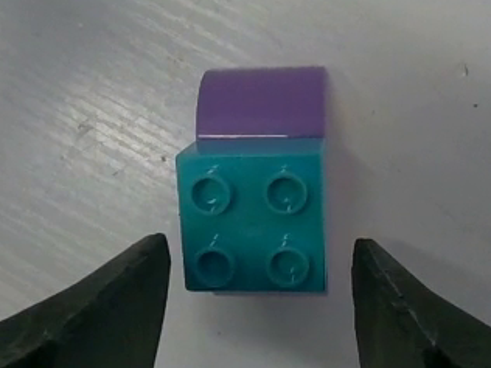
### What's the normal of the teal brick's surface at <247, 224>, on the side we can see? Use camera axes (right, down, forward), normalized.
x=-0.13, y=0.23, z=-0.96

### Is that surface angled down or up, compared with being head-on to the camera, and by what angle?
down by 17°

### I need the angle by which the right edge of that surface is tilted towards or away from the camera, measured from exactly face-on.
towards by 8°

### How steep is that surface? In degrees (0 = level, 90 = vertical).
1°

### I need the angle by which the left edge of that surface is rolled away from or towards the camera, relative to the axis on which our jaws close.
away by 4°

